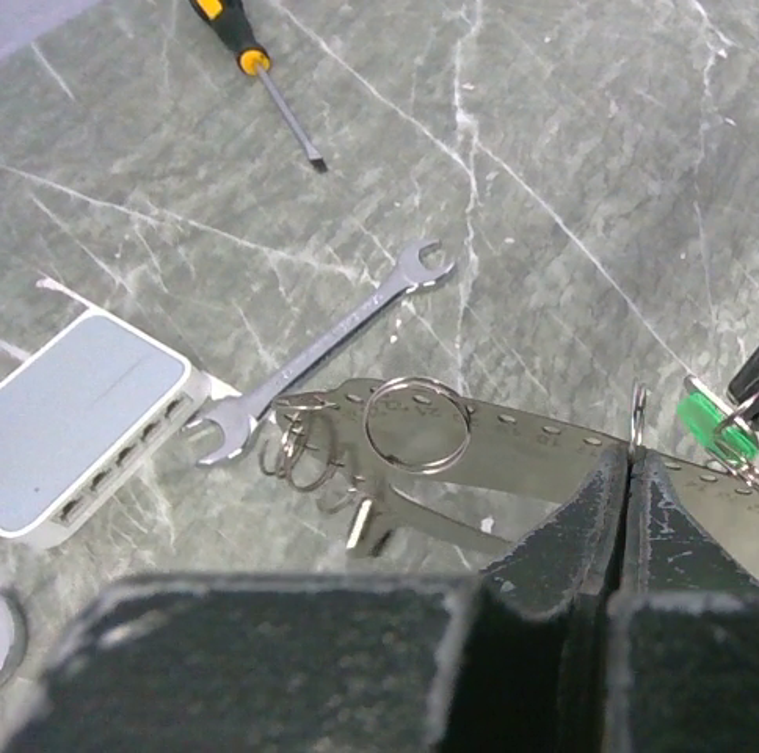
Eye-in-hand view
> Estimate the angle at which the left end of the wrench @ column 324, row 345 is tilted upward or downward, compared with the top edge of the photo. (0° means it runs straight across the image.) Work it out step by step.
Ends: left column 190, row 457; right column 443, row 247
Result: 40° down
